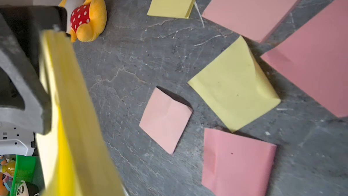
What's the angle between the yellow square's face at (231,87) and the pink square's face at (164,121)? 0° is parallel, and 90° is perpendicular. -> 4°
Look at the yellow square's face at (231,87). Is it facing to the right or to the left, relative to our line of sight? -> left
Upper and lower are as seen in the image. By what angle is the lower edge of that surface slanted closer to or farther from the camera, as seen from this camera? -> 3° closer
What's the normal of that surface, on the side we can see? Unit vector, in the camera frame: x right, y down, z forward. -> x=-0.56, y=-0.02, z=-0.83
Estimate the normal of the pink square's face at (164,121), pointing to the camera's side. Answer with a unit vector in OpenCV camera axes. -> x=-0.61, y=-0.02, z=-0.79
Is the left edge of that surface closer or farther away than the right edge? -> farther away
